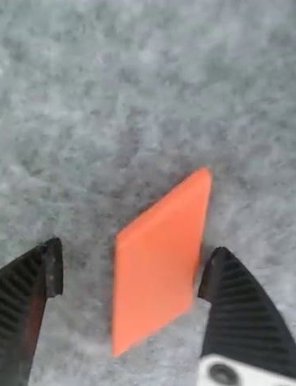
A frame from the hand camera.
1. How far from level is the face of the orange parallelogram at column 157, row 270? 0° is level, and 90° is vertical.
4°
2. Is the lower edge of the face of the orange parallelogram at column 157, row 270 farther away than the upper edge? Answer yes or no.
Yes
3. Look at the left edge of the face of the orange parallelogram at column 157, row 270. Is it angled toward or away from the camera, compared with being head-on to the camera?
Toward the camera
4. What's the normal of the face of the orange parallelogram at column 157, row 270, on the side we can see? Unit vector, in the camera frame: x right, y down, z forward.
[0.28, 0.42, -0.86]
